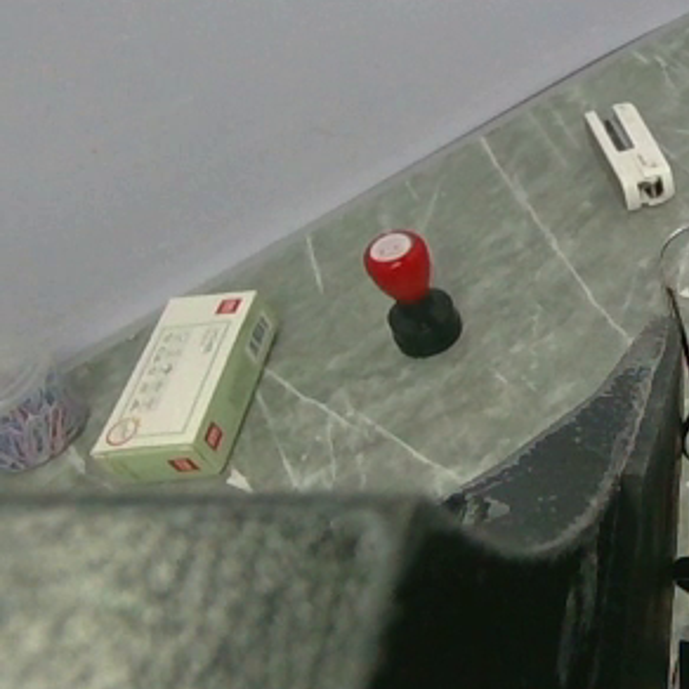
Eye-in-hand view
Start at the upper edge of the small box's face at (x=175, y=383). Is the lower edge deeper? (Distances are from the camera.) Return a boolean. false
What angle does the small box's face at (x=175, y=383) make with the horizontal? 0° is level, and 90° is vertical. 3°
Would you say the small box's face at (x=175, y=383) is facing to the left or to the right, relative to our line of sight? left
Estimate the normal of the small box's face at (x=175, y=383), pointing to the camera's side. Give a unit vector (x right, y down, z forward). (-0.36, -0.63, -0.69)
